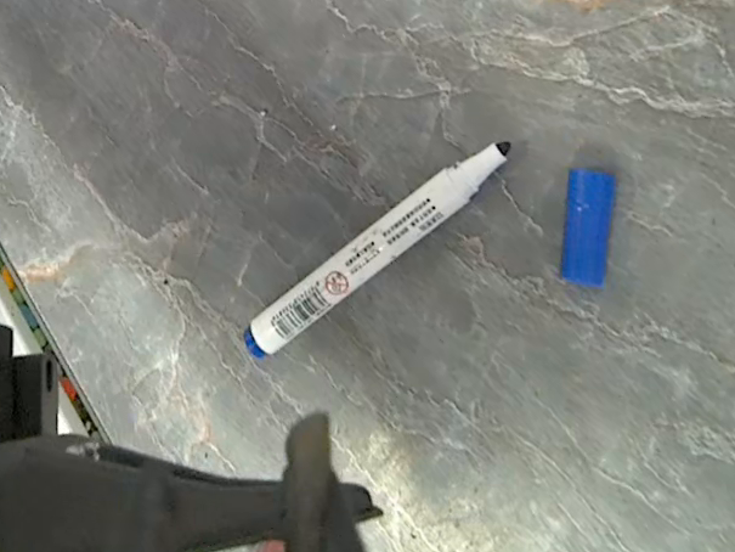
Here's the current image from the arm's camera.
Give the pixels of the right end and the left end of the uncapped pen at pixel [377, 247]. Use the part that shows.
[506, 145] and [249, 348]
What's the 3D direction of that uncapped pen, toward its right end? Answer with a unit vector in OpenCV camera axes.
[0.75, -0.54, -0.38]
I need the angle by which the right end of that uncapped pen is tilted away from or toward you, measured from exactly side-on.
Toward by 22°
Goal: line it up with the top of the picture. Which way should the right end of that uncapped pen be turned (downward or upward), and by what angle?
Turn it down by 38°
